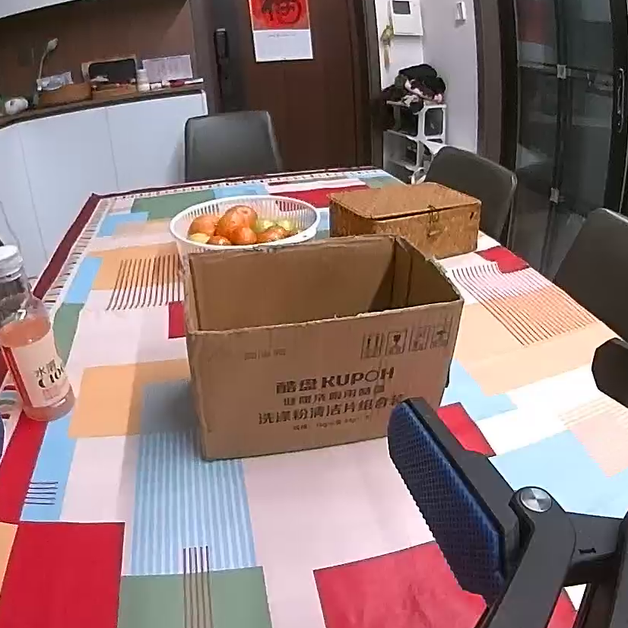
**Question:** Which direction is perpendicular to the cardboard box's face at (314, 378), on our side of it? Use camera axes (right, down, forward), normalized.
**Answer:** x=0.22, y=0.54, z=-0.81

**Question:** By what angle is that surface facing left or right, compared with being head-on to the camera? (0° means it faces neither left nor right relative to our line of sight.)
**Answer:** 16° right

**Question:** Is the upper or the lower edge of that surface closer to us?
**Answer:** upper

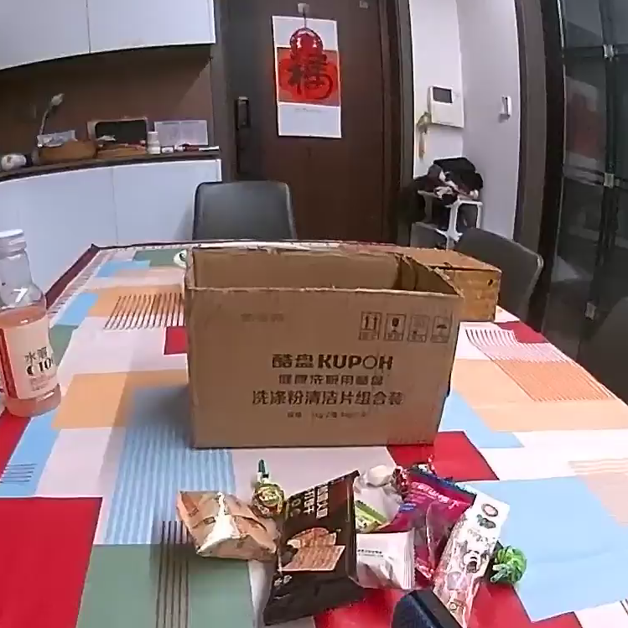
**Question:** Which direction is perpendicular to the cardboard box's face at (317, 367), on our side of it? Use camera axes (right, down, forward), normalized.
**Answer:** x=0.17, y=0.36, z=-0.92

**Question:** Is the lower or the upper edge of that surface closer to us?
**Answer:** upper

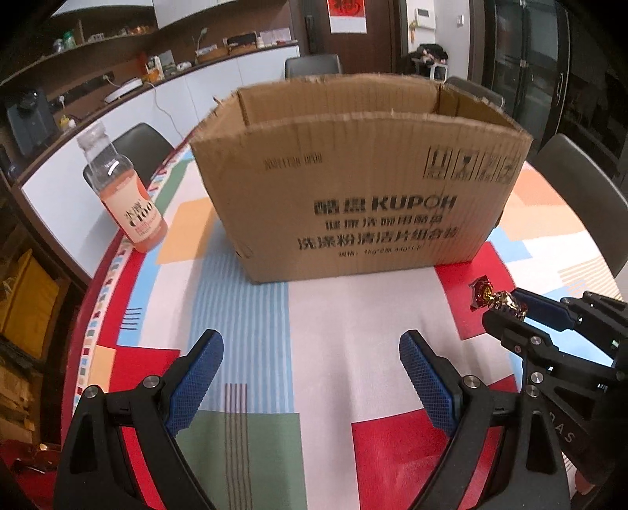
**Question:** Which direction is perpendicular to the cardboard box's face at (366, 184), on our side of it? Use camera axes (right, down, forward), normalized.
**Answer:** x=0.05, y=0.79, z=-0.61

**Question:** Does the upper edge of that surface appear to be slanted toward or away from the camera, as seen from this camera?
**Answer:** toward

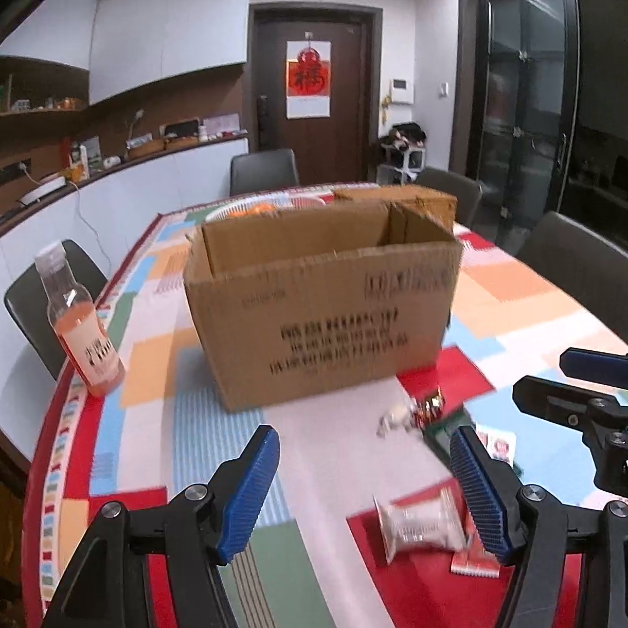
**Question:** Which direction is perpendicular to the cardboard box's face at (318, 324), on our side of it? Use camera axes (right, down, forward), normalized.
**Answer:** x=0.22, y=0.57, z=-0.80

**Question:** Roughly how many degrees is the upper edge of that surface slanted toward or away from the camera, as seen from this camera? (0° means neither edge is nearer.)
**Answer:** 37° toward

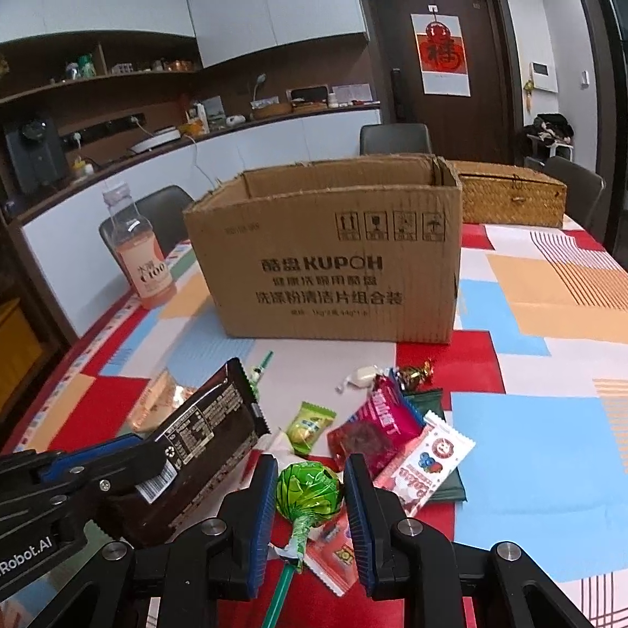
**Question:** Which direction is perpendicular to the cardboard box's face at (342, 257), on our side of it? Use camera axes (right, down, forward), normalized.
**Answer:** x=-0.23, y=0.61, z=-0.75

